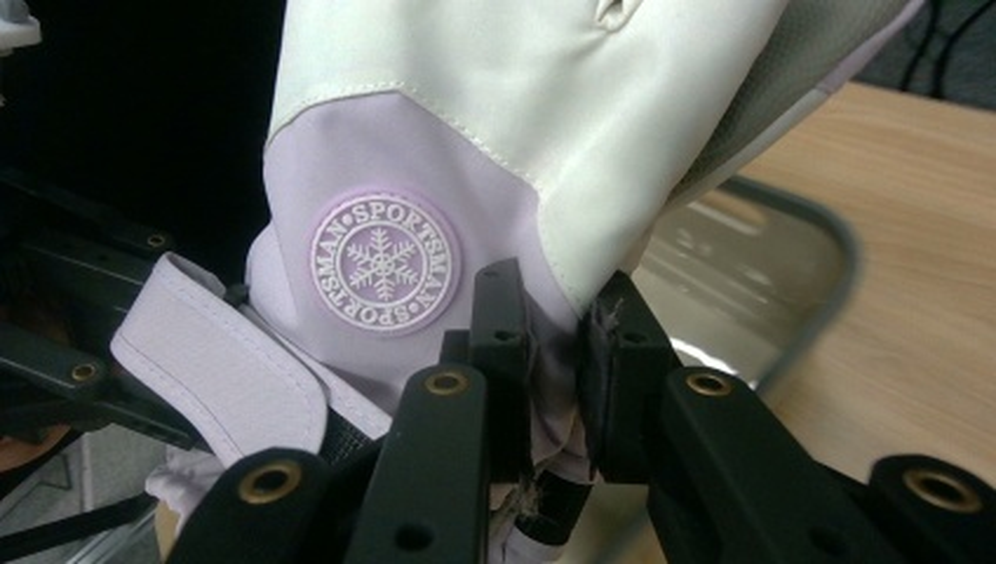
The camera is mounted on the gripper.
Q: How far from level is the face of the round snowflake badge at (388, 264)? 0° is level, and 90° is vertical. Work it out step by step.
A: Normal (right, down, forward): [-0.04, 0.33, -0.94]
Up: [-0.33, -0.55, -0.76]
Result: 56°
